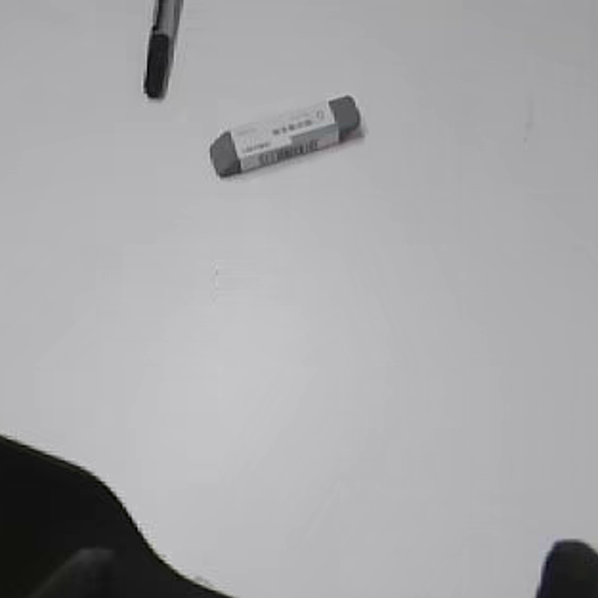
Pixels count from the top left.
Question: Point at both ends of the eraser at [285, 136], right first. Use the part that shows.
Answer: [359, 113] and [211, 159]

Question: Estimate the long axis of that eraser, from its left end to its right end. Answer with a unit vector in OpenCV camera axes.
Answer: x=0.95, y=-0.31, z=0.10

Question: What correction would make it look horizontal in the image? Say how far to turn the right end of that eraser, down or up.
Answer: Turn it down by 17 degrees.

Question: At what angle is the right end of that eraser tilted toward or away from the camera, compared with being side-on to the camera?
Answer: Away by 8 degrees.

